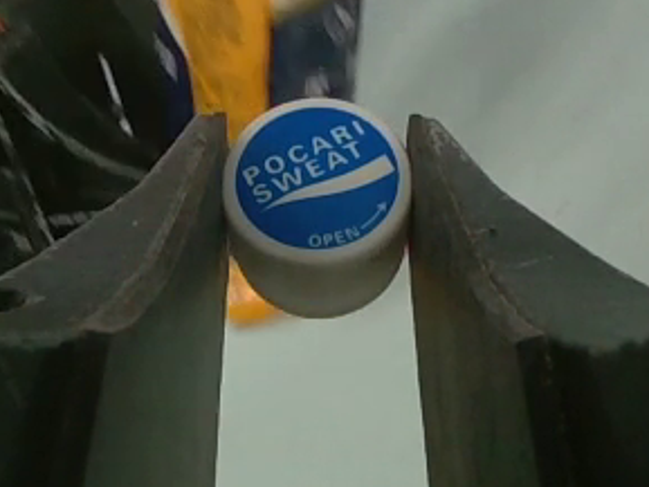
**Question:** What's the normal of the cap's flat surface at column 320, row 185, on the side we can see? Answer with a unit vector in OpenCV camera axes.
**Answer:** x=0.01, y=-0.41, z=-0.91

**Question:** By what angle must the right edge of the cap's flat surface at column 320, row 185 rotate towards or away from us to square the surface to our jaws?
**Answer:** turn it towards us by 1 degree

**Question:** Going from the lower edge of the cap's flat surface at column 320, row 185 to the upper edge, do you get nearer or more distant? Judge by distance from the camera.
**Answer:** more distant

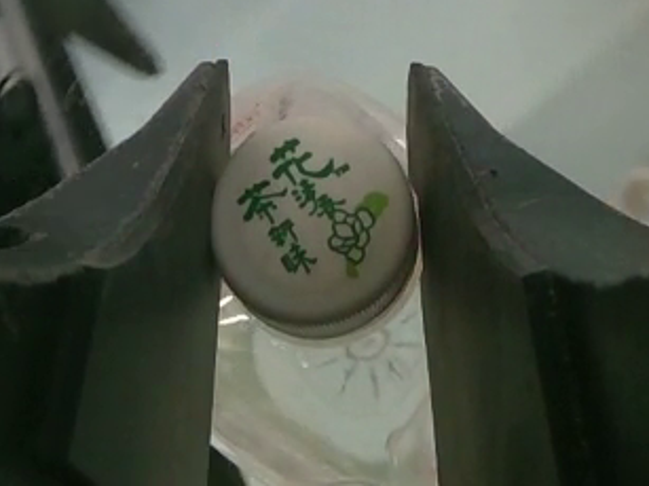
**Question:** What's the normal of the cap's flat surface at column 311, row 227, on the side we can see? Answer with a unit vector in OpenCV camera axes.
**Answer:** x=-0.08, y=-0.16, z=-0.98

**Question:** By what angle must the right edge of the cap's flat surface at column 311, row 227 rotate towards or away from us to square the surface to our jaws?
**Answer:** turn it away from us by 3 degrees

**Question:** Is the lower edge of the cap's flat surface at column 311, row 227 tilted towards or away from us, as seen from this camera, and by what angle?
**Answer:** towards by 10 degrees

